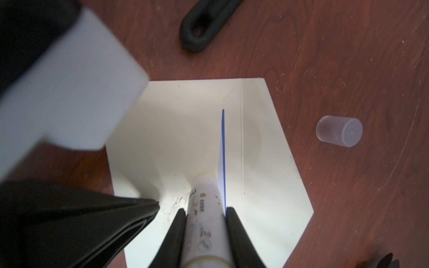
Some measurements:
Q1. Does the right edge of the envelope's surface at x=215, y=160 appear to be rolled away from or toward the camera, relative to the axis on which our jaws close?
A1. away

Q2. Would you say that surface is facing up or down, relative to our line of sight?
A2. down

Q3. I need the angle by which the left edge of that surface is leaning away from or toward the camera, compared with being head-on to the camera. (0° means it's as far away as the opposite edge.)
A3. toward by 17 degrees

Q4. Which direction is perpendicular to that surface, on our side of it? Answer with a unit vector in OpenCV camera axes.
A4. x=0.28, y=0.18, z=-0.94

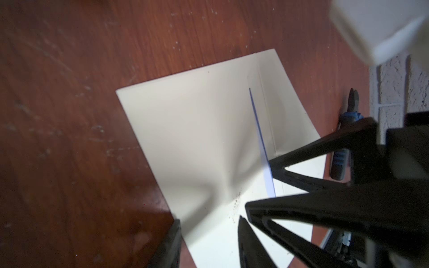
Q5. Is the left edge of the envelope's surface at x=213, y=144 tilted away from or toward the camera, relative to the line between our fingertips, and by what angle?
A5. toward by 34 degrees

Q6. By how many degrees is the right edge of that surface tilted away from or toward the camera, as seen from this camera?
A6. away by 36 degrees

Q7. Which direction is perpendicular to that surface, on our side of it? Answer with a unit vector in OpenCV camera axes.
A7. x=0.58, y=0.02, z=-0.81

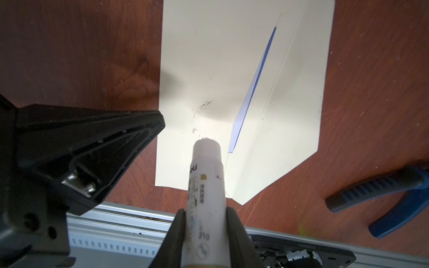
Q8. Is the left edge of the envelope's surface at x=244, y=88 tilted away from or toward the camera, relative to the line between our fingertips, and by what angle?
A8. away by 2 degrees

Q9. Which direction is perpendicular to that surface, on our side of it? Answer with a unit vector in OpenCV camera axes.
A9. x=0.02, y=0.50, z=-0.87

